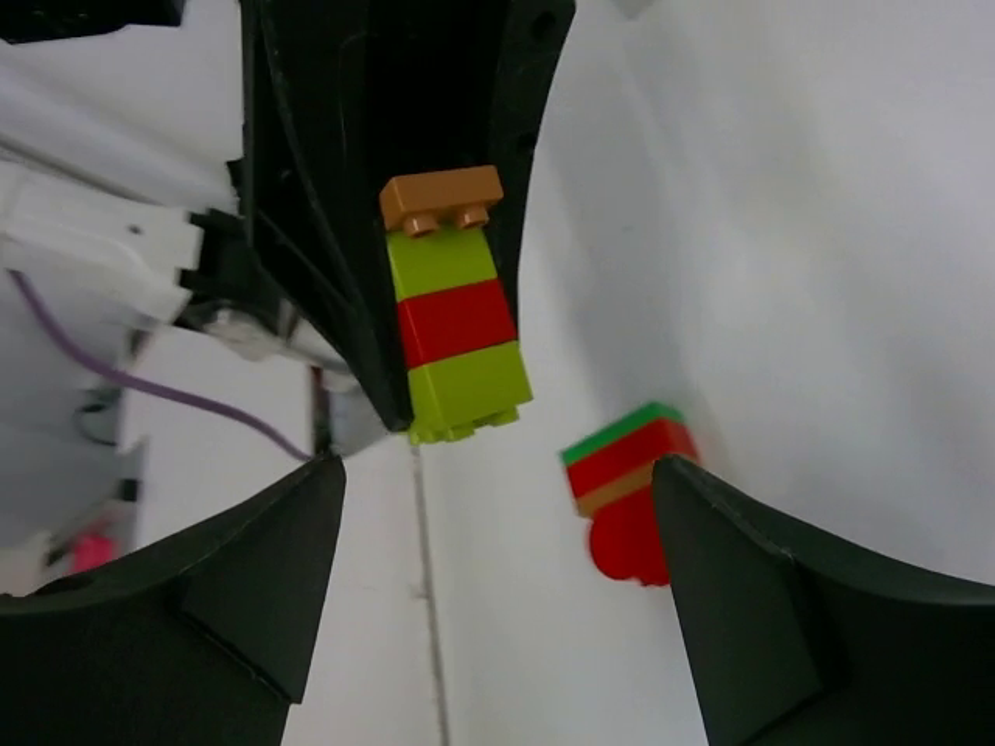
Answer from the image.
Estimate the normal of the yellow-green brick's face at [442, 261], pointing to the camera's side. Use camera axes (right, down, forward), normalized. [0.47, -0.02, -0.88]
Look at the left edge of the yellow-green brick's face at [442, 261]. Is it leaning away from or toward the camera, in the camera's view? Toward the camera.
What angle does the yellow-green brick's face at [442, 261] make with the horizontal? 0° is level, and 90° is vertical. 71°.
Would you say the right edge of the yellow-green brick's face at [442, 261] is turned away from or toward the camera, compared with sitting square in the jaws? Away from the camera.
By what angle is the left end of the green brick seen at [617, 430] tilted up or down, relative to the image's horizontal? 28° down.
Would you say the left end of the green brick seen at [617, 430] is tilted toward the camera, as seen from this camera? No.
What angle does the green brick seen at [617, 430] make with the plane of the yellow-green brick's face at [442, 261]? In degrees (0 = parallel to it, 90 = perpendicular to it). 51°.
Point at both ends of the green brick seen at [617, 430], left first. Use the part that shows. [562, 459] and [673, 400]
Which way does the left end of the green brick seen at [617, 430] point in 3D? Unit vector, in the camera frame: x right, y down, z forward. [-0.73, 0.49, 0.49]
